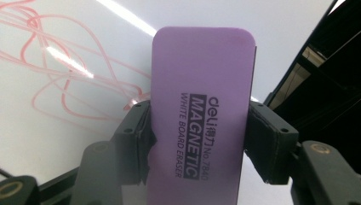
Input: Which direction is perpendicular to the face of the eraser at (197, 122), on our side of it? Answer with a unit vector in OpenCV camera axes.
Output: [-0.14, 0.13, -0.98]
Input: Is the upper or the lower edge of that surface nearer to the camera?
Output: the upper edge
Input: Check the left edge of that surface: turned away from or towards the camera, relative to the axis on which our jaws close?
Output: away from the camera
